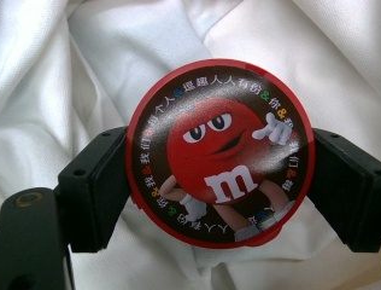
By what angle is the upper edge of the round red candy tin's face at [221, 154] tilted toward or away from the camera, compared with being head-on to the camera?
toward the camera by 2 degrees
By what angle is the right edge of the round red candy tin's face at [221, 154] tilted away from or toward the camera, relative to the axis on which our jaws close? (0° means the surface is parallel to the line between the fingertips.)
0 degrees
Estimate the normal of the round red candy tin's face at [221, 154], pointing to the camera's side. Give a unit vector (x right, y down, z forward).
(-0.05, 0.00, -1.00)
